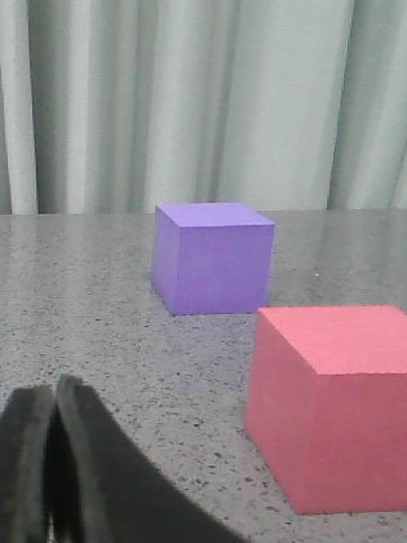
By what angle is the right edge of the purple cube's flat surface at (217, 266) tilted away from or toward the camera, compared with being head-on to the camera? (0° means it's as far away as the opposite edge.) 19 degrees away
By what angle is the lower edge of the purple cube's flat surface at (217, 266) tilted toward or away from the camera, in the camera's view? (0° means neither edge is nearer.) 21 degrees away
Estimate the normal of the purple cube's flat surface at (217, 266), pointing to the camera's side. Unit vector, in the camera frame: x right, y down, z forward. [0.29, 0.34, -0.89]
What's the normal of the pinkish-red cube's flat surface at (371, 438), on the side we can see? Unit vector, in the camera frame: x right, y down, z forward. [0.24, 0.33, -0.91]
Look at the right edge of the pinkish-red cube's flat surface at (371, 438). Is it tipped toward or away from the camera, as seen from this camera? away
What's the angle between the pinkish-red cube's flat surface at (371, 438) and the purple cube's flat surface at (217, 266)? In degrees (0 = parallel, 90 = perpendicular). 3 degrees
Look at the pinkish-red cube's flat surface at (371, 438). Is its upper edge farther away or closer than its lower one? closer
